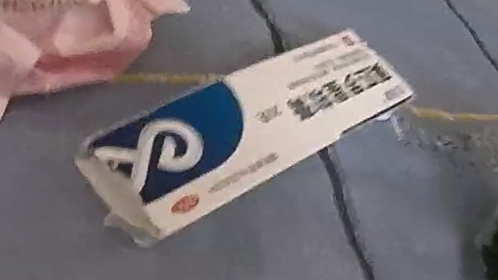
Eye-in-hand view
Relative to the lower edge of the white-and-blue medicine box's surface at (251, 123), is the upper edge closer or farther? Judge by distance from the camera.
Farther
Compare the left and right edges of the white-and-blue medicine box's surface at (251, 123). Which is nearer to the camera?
Left
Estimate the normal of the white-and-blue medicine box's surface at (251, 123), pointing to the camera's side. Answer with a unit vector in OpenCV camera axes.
[0.26, -0.58, -0.77]
